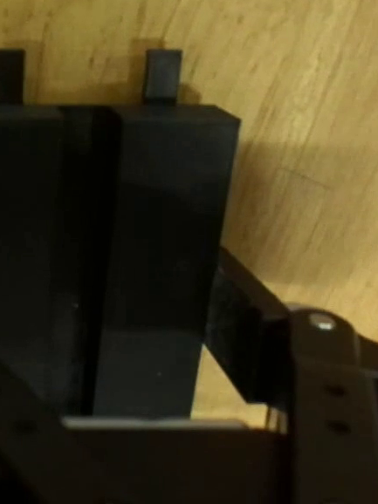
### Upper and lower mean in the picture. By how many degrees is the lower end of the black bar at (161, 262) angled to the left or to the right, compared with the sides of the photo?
7 deg left.

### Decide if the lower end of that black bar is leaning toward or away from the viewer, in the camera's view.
Away.

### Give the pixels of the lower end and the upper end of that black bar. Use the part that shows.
(140, 425) and (181, 104)

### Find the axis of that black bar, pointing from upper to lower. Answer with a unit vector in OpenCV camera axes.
x=-0.14, y=0.91, z=0.40

